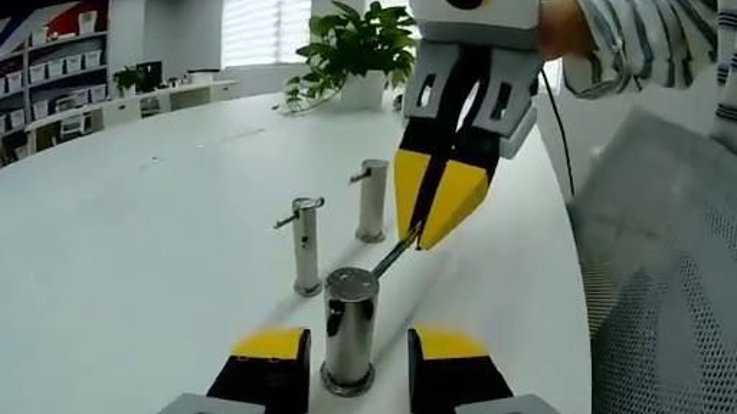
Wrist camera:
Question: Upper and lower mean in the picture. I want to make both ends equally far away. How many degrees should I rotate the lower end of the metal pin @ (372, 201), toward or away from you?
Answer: turn it toward me by 28°

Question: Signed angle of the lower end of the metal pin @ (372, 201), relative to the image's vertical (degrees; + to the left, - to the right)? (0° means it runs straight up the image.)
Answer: 4

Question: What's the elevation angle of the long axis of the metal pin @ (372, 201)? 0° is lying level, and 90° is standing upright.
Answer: 88°

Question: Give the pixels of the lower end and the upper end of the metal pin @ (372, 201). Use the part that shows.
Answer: (369, 242) and (375, 159)

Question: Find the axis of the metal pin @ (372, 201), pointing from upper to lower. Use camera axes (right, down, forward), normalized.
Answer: x=-0.06, y=0.88, z=0.48

